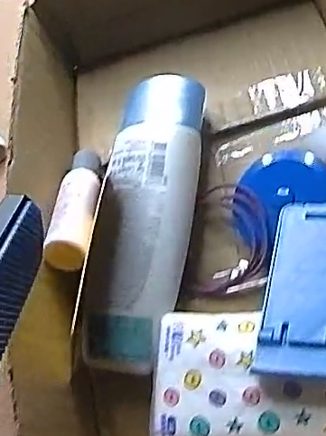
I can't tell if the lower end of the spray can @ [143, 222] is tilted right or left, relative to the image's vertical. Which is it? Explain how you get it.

Ends: lower [116, 371]; upper [171, 73]
Result: left

